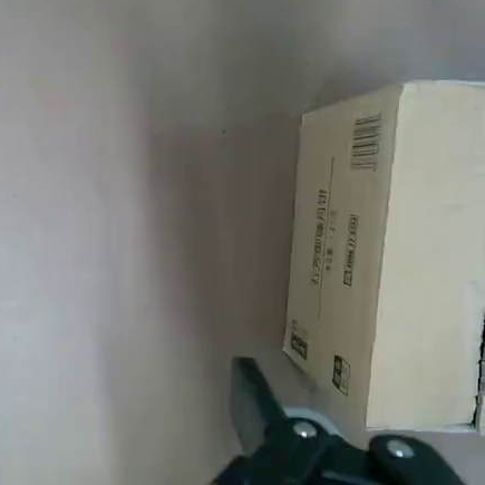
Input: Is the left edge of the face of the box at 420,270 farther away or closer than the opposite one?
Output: closer
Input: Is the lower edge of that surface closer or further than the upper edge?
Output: further
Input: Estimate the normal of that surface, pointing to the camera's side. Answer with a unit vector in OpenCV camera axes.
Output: x=0.30, y=0.13, z=-0.95
